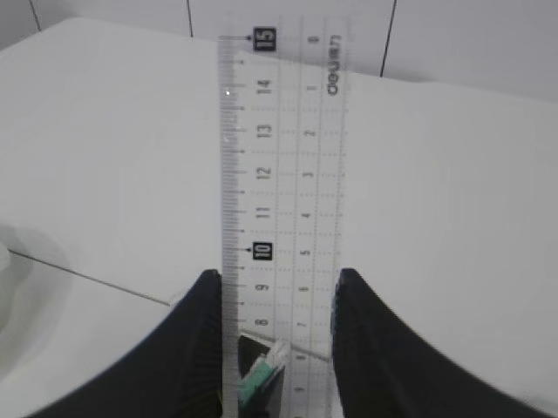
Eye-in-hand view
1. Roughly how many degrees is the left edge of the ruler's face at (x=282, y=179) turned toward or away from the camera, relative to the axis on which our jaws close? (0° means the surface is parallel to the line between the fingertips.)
1° away.
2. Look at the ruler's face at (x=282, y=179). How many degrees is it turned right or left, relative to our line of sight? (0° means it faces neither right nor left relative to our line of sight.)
1° right.
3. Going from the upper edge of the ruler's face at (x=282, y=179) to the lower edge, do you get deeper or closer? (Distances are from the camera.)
Deeper.
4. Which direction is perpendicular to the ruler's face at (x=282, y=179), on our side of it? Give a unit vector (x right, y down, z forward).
(0.00, 0.25, -0.97)
